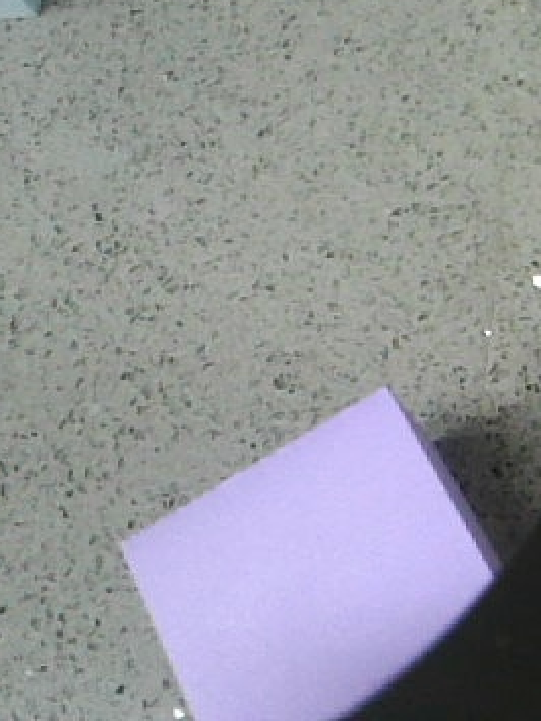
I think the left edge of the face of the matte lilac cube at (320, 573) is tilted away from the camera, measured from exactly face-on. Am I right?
Yes

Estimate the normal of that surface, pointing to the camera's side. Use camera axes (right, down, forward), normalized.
[-0.30, -0.26, -0.92]

